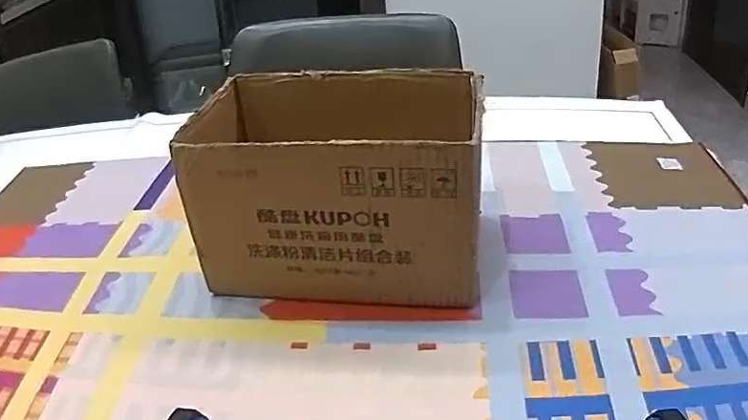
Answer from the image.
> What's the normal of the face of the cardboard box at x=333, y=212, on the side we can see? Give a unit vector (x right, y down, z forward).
[-0.17, 0.56, -0.81]
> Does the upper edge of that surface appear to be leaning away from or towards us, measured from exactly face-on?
Towards.
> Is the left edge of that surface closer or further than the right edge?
Further.
